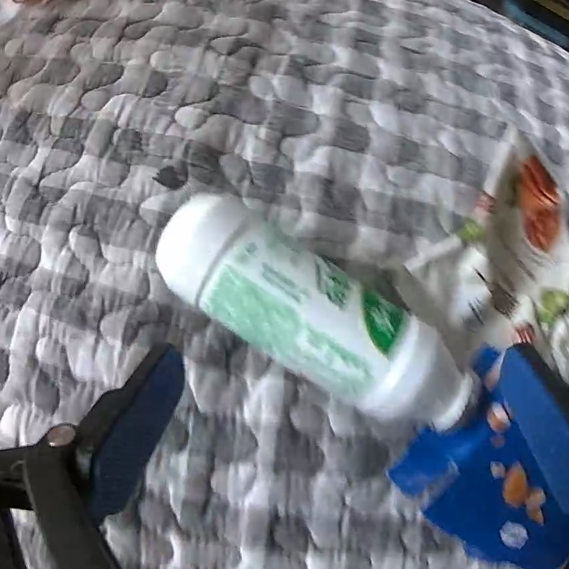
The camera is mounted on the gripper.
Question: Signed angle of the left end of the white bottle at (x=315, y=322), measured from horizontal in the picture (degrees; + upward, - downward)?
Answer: 32

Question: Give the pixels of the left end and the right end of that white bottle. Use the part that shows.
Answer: (x=168, y=221) and (x=467, y=412)

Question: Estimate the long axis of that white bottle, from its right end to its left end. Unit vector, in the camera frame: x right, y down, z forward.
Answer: (-0.84, -0.55, 0.05)

